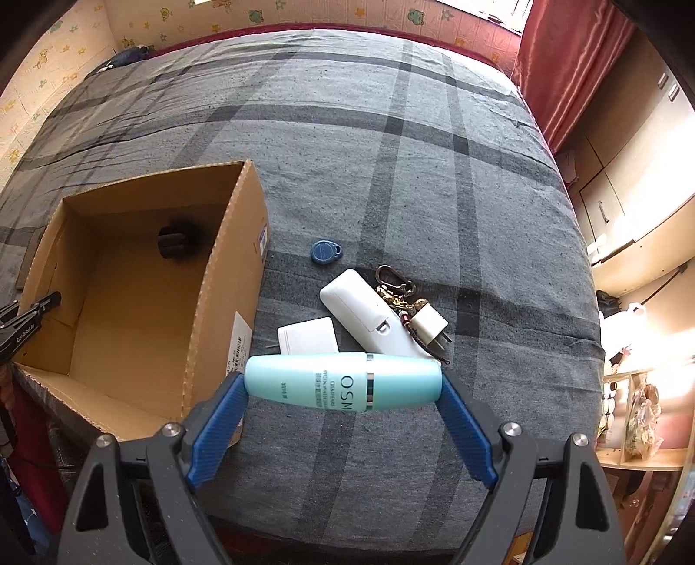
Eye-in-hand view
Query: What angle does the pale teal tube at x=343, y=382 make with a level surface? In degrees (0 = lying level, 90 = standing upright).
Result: 4 degrees
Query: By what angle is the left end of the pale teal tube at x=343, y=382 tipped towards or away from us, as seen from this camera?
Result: away from us by 2 degrees
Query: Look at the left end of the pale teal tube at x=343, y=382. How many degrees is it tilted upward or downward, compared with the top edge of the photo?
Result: upward by 2 degrees
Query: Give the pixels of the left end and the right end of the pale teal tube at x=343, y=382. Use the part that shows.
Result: x=244, y=376 and x=442, y=381
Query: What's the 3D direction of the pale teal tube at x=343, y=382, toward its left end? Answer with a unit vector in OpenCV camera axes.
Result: (-1.00, -0.01, 0.03)
